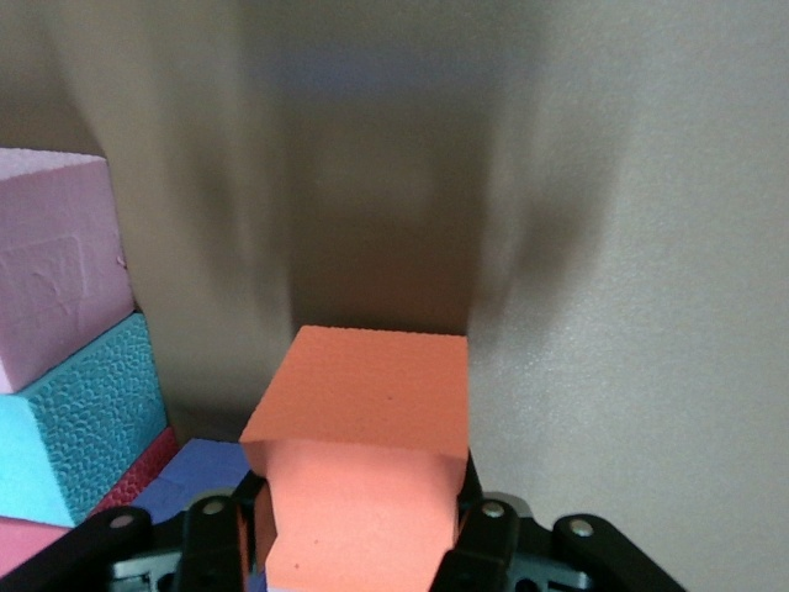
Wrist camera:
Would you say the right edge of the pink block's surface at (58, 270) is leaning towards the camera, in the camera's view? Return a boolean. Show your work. Normal (right, down, forward): [0.98, 0.11, -0.14]
Result: false
